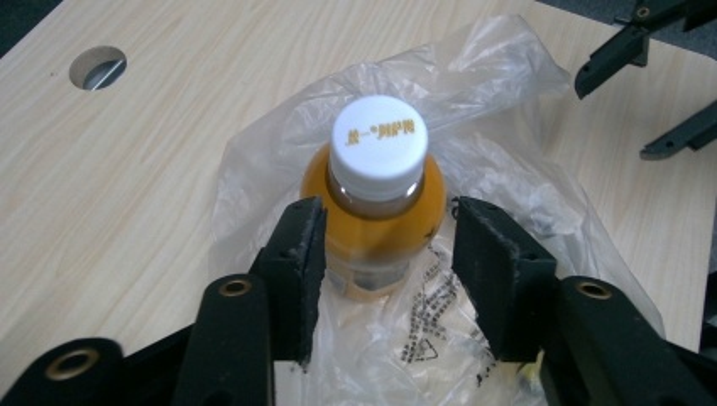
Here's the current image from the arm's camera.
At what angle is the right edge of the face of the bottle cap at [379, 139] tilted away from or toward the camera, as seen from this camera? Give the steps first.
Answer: Normal (right, down, forward): x=0.04, y=-0.27, z=-0.96
Result: Away from the camera by 6 degrees
